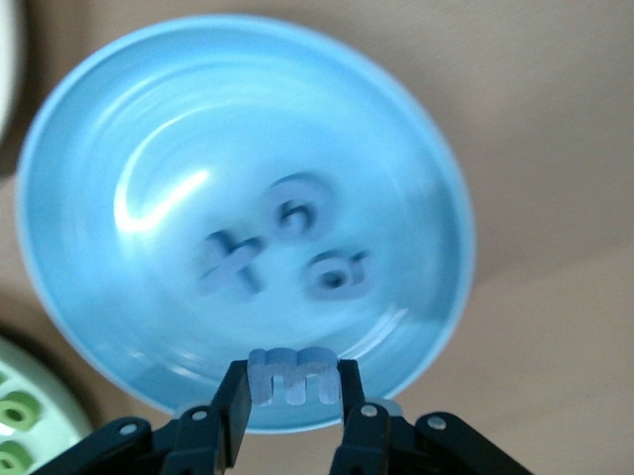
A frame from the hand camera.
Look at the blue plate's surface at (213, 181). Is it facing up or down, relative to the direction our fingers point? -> Down
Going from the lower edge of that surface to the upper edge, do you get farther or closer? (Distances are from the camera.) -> Closer
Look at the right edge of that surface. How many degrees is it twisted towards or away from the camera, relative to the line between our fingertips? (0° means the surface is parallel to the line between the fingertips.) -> 4° towards
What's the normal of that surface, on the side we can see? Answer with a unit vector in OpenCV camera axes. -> [-0.06, 0.37, -0.93]
